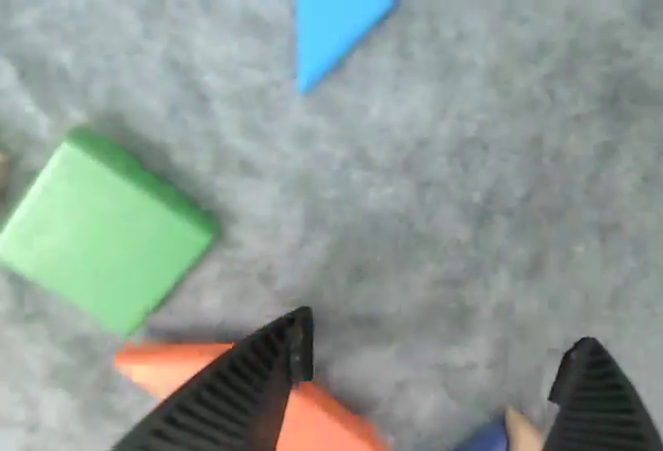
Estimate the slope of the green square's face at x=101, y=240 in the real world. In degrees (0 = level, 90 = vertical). 3°
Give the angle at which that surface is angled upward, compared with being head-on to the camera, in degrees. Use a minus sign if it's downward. -24
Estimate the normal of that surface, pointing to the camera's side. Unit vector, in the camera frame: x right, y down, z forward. [0.02, 0.34, -0.94]
